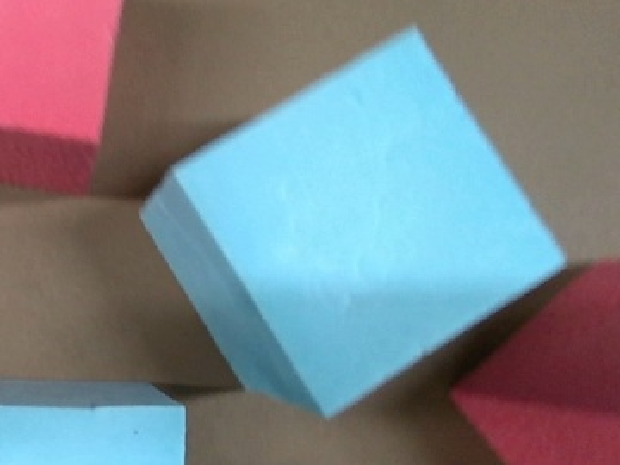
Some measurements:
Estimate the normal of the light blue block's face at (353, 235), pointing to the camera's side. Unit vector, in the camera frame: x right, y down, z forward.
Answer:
[0.35, -0.10, -0.93]
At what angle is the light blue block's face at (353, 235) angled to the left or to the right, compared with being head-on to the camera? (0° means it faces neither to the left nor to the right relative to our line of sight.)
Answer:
24 degrees right
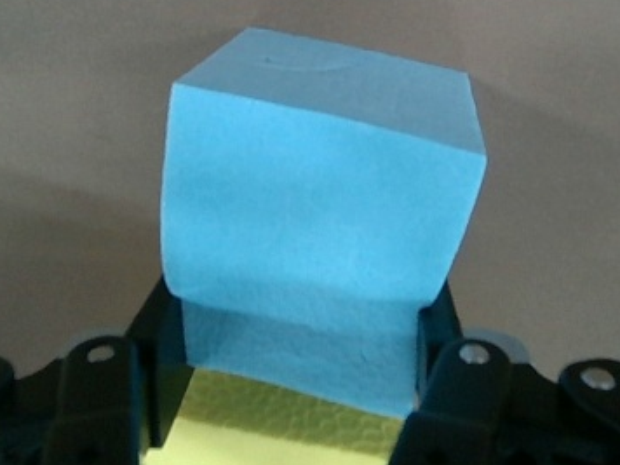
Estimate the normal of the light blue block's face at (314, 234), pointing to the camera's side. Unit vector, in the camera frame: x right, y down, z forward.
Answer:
[-0.15, 0.49, -0.86]
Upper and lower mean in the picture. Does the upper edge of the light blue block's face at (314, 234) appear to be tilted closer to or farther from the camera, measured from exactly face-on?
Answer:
closer
